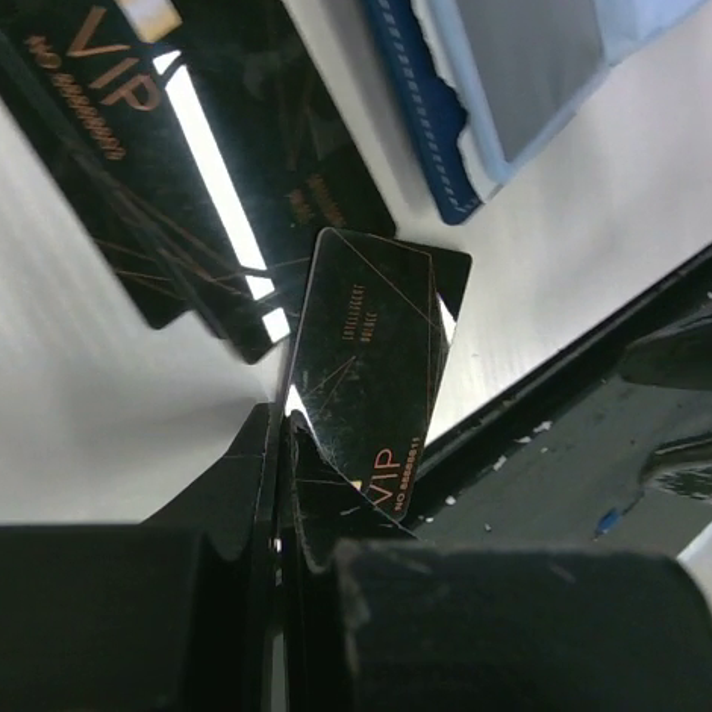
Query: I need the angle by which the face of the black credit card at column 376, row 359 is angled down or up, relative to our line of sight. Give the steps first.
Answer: Normal (right, down, forward): [0.56, 0.25, -0.79]
Result: down by 18 degrees
